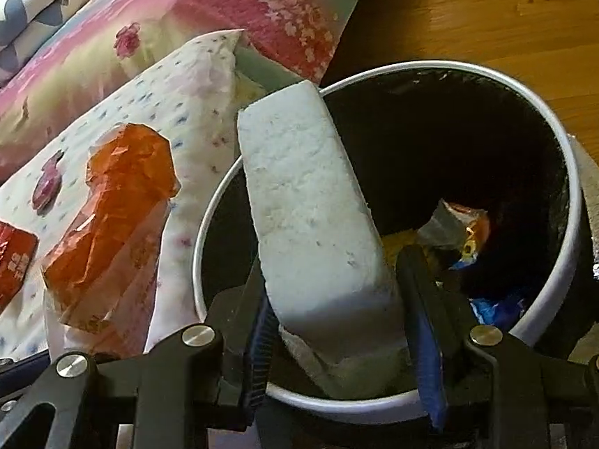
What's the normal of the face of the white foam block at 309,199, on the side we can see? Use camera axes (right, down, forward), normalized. x=-0.35, y=-0.51, z=-0.79
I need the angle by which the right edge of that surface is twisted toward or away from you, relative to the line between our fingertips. toward me by 17°
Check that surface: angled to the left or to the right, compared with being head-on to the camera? to the left
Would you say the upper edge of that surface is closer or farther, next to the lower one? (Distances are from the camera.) farther
